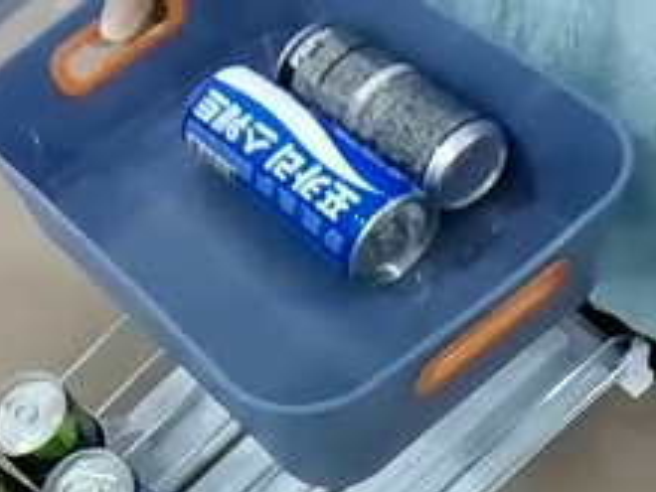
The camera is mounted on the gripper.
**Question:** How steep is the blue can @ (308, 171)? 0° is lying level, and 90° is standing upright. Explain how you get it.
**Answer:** Ends: right (416, 259); left (197, 88)
Axis, left to right (right, down, forward): [0.65, 0.57, -0.50]
Up: [-0.21, -0.56, -0.80]
Result: 3°.

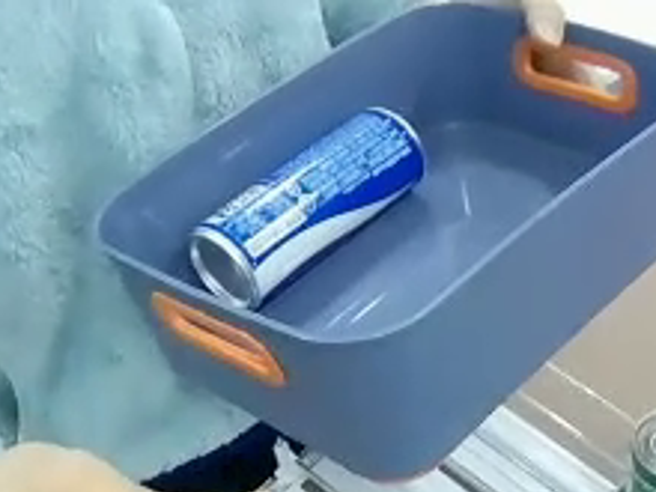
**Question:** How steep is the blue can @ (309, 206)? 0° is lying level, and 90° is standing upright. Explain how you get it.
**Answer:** Ends: right (413, 130); left (207, 286)
Axis, left to right (right, down, forward): [0.68, -0.56, 0.48]
Up: [-0.14, -0.72, -0.68]
Result: 1°.

